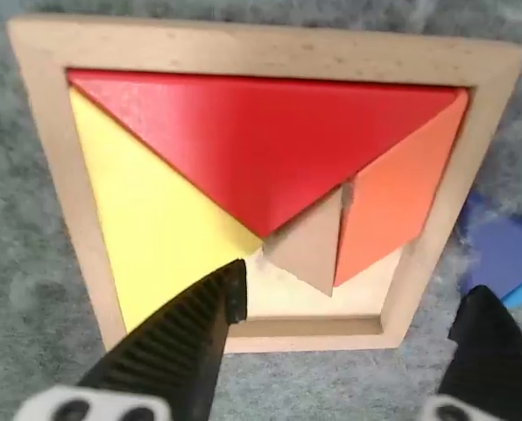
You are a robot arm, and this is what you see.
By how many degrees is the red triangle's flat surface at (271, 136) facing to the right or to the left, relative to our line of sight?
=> right by 5°
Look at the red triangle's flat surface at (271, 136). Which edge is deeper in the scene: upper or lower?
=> lower
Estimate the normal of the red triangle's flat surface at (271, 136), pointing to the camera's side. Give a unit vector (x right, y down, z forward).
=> x=0.05, y=0.59, z=-0.81
